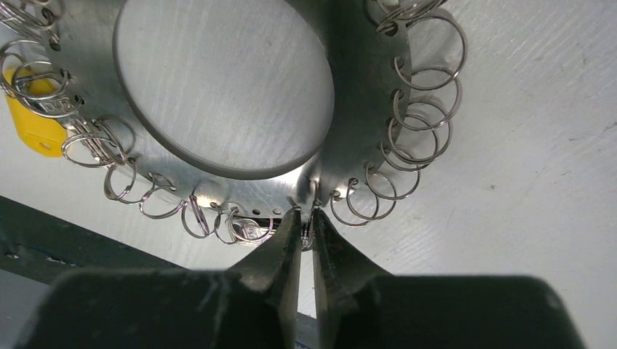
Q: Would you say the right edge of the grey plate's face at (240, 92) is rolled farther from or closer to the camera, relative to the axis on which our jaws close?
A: Closer.
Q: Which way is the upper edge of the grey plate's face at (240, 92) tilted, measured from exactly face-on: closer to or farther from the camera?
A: Closer.
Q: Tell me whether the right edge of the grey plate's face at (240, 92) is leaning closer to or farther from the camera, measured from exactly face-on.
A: Closer.
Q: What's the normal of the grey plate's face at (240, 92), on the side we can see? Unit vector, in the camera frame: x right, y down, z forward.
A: [-0.14, 0.65, -0.75]
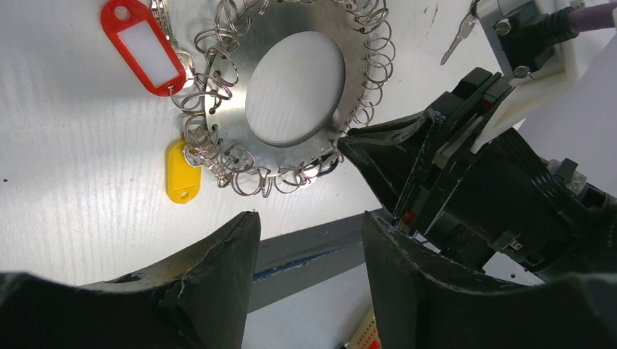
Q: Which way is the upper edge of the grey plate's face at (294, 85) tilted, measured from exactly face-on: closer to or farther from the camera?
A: Closer.
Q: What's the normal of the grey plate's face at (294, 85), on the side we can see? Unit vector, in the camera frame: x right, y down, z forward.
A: [0.59, 0.56, -0.58]
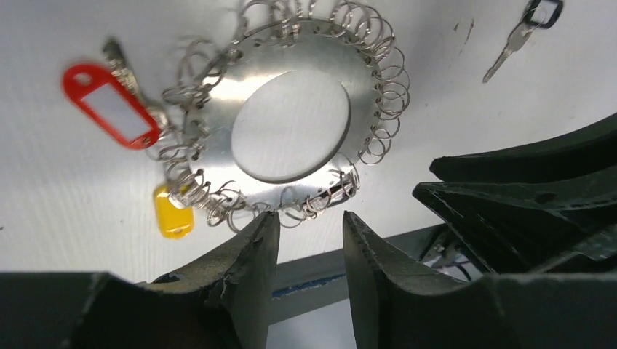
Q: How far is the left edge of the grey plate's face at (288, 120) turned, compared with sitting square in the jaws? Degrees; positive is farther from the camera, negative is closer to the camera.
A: -26
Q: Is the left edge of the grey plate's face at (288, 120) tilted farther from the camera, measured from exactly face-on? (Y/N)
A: N
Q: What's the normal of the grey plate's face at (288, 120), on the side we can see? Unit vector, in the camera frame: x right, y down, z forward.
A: [0.43, 0.62, -0.65]
